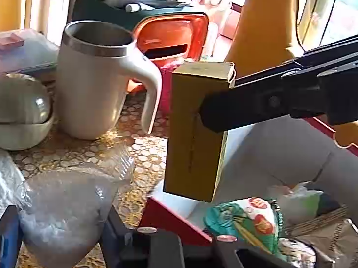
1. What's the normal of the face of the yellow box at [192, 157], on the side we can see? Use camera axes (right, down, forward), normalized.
[-0.21, 0.38, -0.90]
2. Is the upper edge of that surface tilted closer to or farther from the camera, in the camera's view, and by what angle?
26° closer
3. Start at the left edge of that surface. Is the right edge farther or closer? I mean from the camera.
Closer
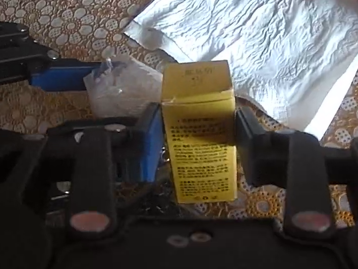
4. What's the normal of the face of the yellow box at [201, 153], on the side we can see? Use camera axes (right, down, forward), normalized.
[-0.04, 0.62, -0.79]
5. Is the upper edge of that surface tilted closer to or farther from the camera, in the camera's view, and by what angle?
41° closer
